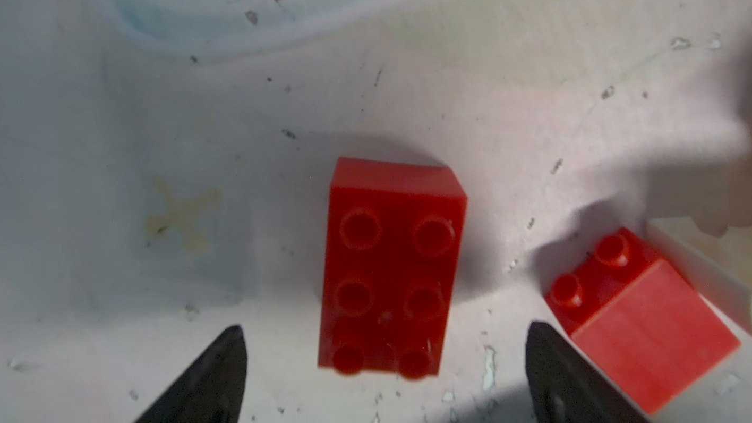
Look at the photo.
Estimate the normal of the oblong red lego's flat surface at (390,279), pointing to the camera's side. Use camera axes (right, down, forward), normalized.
(0.01, 0.42, -0.91)
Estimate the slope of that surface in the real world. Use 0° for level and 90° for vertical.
1°
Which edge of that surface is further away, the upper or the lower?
Lower
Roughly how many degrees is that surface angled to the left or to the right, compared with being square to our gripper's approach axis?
Right by 1°
